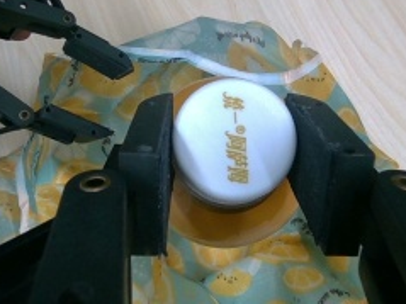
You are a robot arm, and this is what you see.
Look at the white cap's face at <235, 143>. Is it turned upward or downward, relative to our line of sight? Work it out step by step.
Normal (right, down, forward): (0.05, -0.19, -0.98)
Result: up
